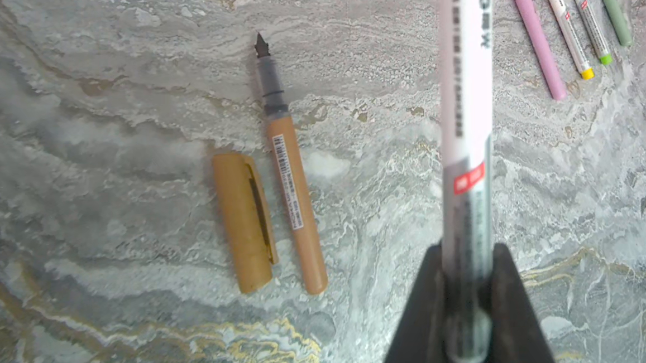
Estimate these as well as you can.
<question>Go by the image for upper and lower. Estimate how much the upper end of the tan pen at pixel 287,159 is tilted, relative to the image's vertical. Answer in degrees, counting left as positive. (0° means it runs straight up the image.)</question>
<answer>13</answer>
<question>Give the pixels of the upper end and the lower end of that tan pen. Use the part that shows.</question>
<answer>259,34 and 318,294</answer>
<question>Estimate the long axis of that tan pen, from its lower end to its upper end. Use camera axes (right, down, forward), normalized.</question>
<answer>(-0.29, -0.96, -0.06)</answer>
